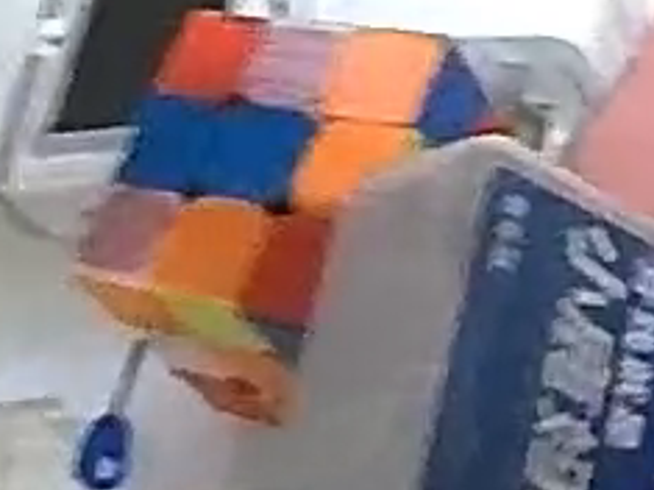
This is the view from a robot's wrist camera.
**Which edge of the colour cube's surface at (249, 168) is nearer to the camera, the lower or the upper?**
lower

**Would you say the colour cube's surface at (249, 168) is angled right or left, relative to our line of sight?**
left

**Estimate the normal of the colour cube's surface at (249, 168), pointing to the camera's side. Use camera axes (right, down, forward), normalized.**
x=-0.40, y=-0.49, z=-0.77

